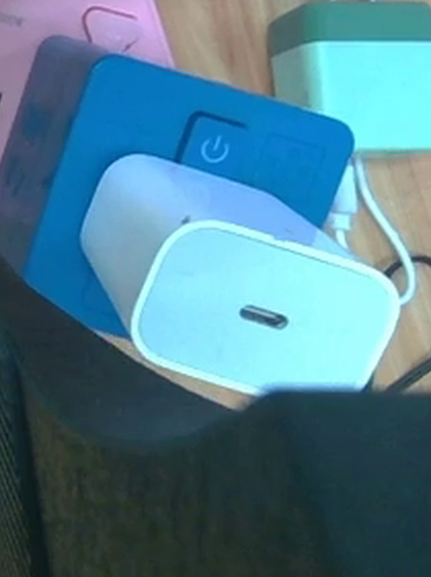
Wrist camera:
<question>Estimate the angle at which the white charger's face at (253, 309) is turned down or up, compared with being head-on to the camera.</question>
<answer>down by 25°</answer>
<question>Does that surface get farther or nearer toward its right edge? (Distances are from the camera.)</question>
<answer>farther</answer>
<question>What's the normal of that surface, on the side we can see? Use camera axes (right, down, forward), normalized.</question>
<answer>(0.35, 0.37, -0.86)</answer>
